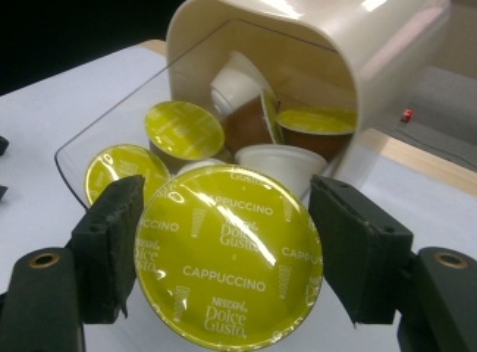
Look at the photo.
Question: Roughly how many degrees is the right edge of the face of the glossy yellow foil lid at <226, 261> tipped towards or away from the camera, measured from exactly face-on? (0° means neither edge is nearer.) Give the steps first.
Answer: Normal (right, down, forward): (0.10, -0.27, -0.96)
Result: away from the camera by 4°

